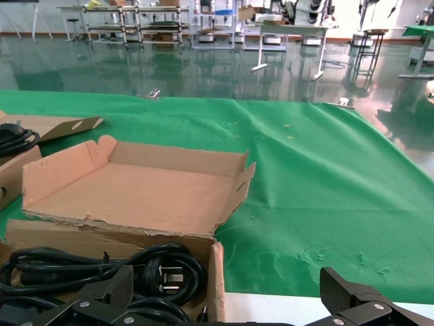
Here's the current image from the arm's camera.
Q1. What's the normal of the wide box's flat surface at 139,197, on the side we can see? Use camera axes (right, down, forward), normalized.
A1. (0.05, -0.93, -0.36)

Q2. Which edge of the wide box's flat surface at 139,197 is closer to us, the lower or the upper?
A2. the lower edge

